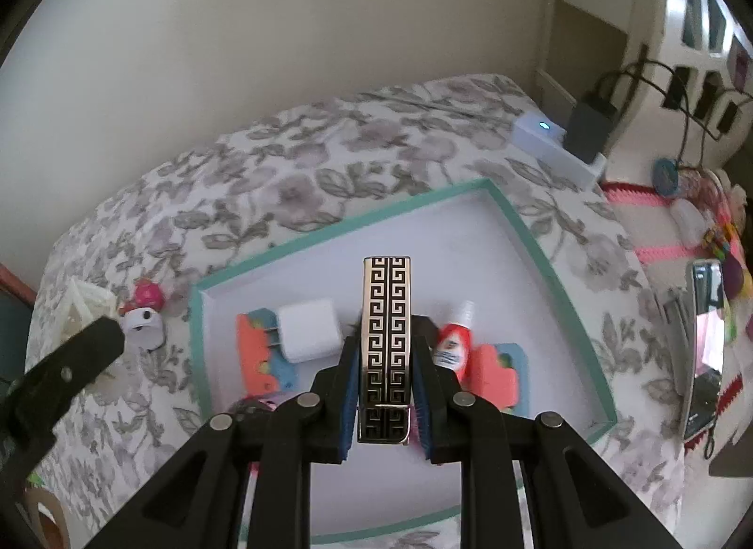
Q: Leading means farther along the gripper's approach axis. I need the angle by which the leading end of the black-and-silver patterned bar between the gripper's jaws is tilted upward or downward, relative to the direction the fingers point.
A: 56° up
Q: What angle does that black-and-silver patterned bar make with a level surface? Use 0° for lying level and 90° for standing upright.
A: 8°
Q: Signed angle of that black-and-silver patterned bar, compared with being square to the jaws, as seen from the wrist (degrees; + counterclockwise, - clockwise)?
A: 0
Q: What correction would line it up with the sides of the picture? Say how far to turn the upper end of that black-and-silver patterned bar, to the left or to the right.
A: 0°
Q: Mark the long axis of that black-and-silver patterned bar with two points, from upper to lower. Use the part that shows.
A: (385, 256) and (384, 444)
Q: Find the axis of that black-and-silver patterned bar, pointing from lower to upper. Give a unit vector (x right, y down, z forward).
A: (0.01, -0.95, 0.31)
